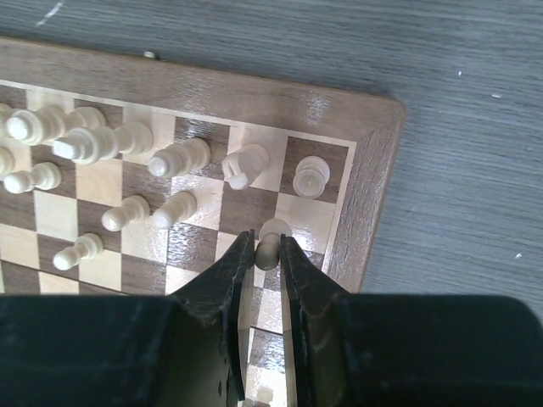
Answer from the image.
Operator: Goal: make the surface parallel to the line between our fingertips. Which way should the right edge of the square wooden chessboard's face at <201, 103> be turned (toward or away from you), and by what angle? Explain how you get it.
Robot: Normal (right, down, forward): [-0.19, 0.28, -0.94]
Line between the fingertips: [1.00, 0.01, 0.00]
Result: turn it 10 degrees away from me
